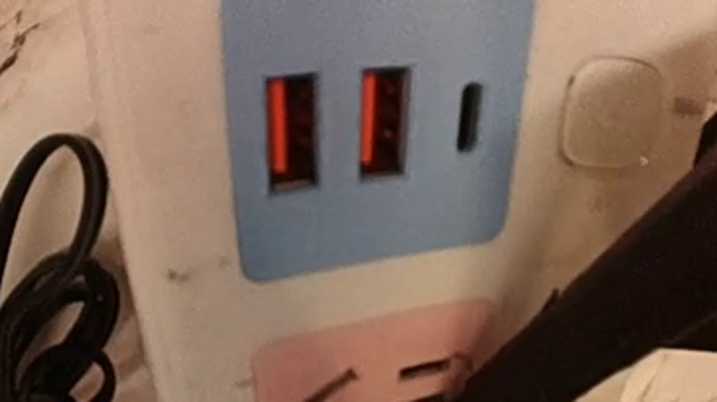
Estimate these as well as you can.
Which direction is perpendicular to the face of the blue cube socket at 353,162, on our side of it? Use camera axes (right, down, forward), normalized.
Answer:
(0.32, 0.36, -0.88)
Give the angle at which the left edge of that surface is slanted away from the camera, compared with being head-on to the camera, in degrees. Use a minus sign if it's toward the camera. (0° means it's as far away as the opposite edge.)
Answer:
-19
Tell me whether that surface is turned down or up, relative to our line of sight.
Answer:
down
